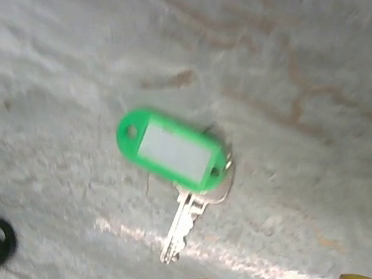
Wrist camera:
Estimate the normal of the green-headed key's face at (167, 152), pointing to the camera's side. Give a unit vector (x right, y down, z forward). (-0.37, 0.02, -0.93)
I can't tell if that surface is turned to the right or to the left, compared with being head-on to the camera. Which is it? left
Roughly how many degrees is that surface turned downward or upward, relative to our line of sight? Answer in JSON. {"direction": "down", "degrees": 3}
